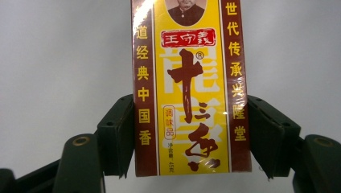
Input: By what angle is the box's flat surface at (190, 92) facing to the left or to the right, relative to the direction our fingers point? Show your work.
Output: Normal (right, down, forward): x=-0.01, y=-0.05, z=-1.00
Fingers: x=0.00, y=-0.30, z=0.95
Result: 0 degrees.
